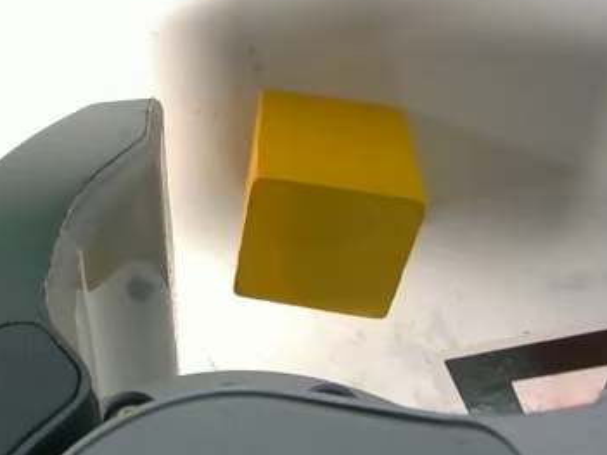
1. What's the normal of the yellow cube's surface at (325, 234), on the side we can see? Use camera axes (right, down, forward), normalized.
[-0.01, 0.65, -0.76]
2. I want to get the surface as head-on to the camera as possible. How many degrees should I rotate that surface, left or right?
Turn it 1 degree left.
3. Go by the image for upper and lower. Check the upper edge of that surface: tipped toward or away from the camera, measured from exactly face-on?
Toward the camera.
